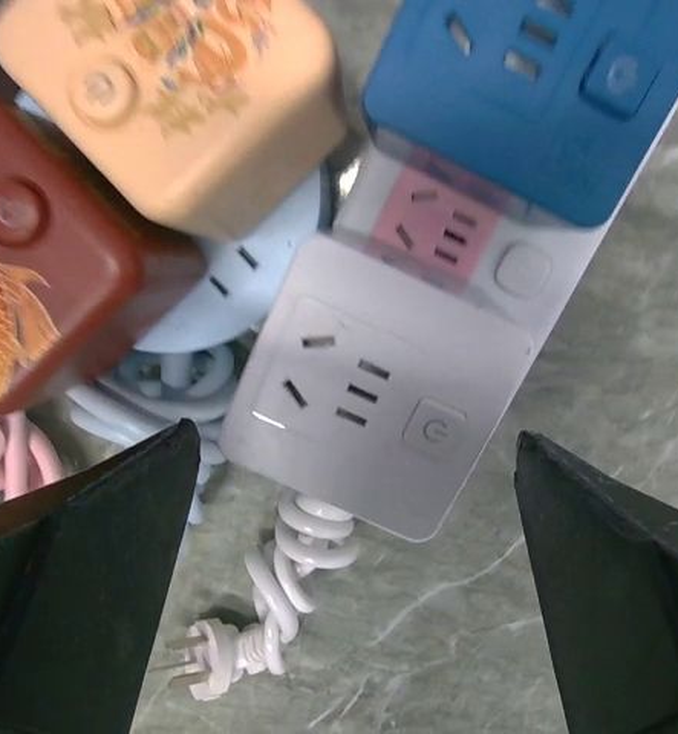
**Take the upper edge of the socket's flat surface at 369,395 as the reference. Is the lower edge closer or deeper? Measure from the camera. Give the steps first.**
Normal (right, down, forward): [-0.12, 0.24, -0.96]
Result: Deeper

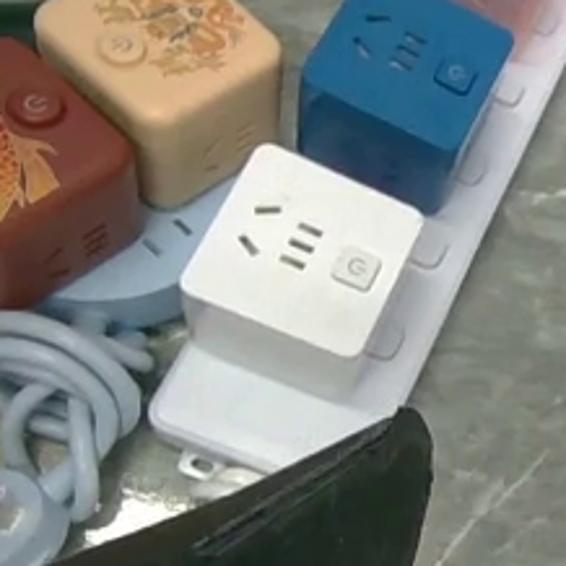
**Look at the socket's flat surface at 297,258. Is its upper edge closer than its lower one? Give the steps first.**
Normal (right, down, forward): [-0.01, -0.34, -0.94]
Result: Nope

